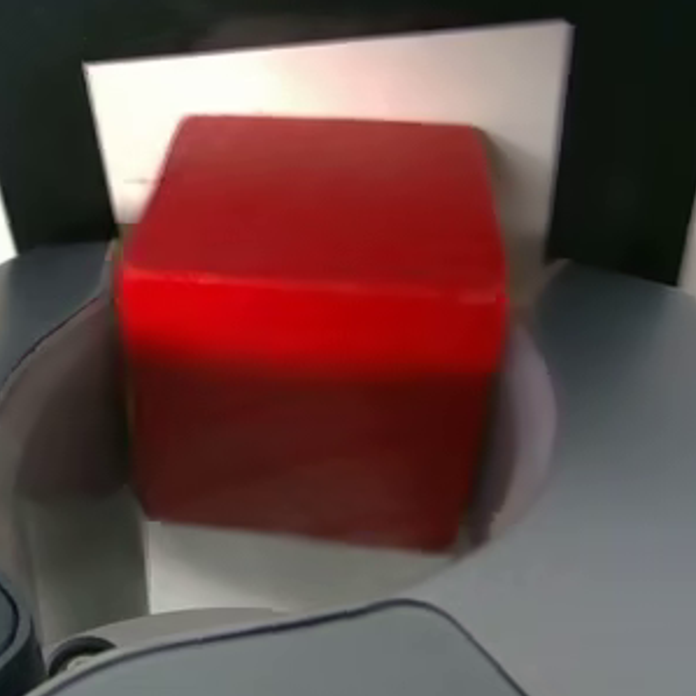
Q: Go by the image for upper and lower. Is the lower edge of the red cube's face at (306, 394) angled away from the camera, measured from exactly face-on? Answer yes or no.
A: Yes.
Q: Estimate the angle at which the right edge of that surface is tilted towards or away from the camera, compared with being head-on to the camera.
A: 7 degrees towards.
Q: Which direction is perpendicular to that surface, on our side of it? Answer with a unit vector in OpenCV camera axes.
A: (-0.06, 0.59, -0.81)
